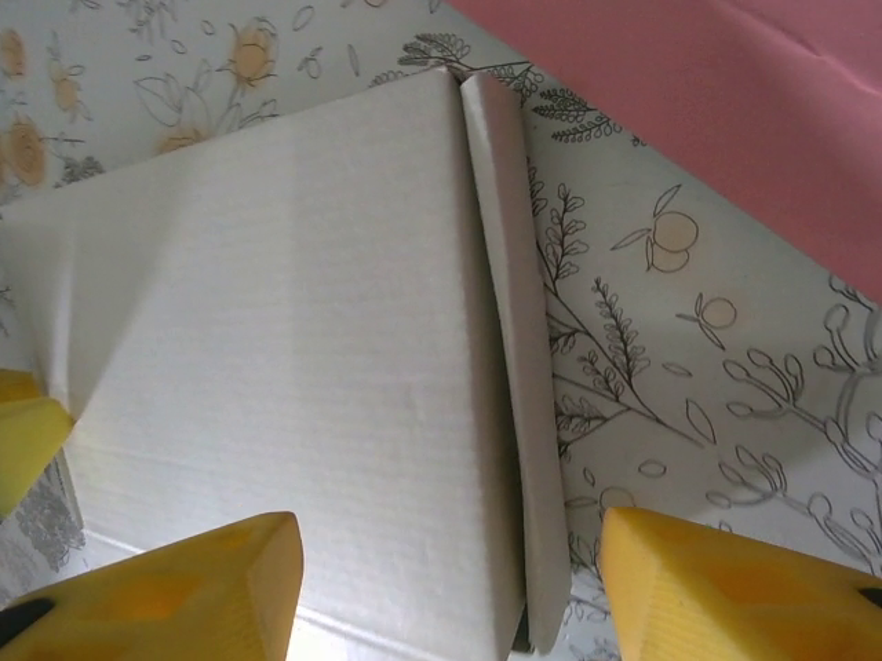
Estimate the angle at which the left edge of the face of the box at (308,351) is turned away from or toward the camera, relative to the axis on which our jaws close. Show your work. Normal (right, down, forward): [-0.51, 0.16, -0.84]
Line between the fingertips: [1.00, -0.02, -0.01]
Result: 31° away
